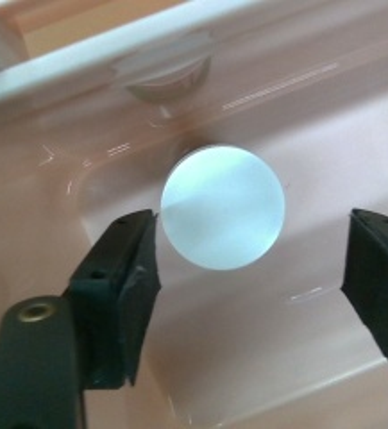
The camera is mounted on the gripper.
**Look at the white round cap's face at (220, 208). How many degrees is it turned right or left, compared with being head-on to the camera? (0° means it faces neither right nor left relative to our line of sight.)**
right by 4°

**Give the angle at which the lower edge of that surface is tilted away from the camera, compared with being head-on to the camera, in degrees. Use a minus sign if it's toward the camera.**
6

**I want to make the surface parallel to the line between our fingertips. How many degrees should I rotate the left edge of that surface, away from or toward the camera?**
turn it away from the camera by 3°

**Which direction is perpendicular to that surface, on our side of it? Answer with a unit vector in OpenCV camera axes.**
x=0.00, y=0.12, z=-0.99

